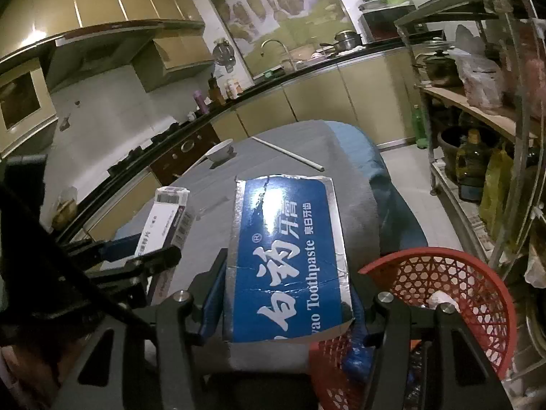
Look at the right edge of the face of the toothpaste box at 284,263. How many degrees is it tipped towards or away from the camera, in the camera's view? Towards the camera by 2°
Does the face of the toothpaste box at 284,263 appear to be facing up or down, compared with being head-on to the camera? Up
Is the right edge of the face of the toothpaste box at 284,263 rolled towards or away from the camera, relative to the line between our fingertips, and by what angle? Towards the camera by 3°
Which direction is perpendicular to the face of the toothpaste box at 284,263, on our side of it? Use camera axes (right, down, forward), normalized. x=-0.07, y=-0.57, z=-0.82
